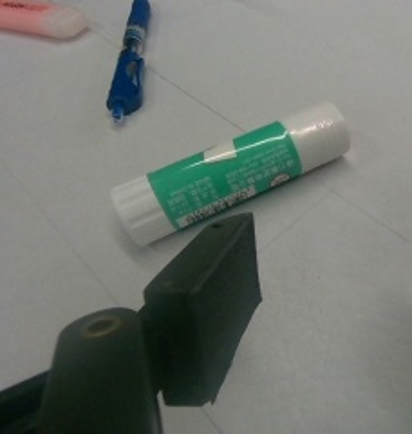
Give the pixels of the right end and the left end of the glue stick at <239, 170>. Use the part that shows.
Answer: <343, 121> and <123, 225>
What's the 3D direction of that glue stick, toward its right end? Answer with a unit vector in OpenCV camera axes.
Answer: [0.88, -0.47, 0.00]
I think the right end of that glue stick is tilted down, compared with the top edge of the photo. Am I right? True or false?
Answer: false
